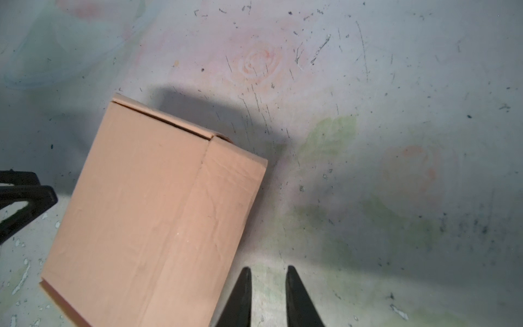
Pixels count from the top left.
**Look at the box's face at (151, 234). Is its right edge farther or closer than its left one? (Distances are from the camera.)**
closer

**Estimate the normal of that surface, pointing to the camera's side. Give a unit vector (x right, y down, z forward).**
[-0.25, -0.16, -0.95]

